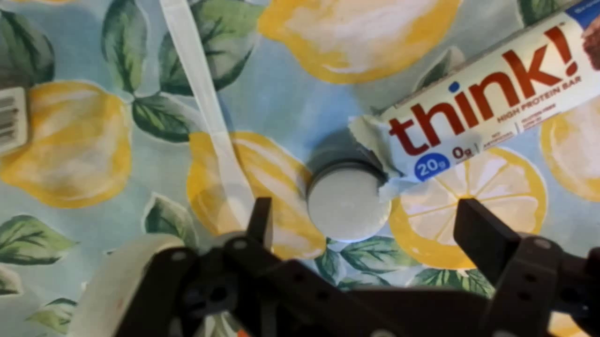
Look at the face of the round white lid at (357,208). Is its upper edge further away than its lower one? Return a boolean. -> false
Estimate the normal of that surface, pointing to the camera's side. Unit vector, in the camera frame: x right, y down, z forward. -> x=-0.11, y=0.32, z=-0.94
